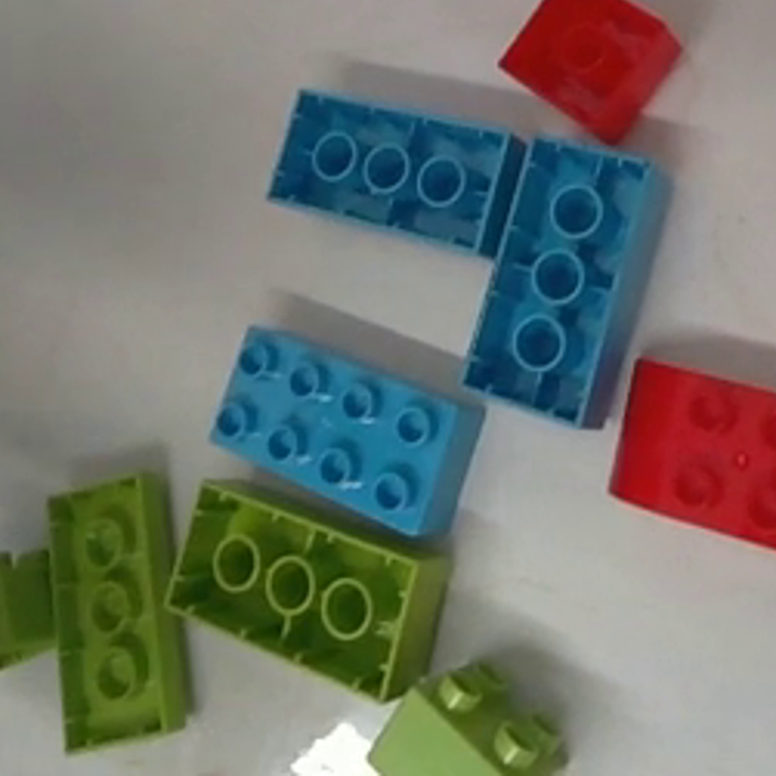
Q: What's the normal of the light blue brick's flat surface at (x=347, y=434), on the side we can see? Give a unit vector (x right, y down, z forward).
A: (-0.43, -0.09, -0.90)
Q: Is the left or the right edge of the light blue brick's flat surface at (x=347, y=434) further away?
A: left
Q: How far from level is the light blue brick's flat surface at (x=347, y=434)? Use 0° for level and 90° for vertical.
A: 2 degrees
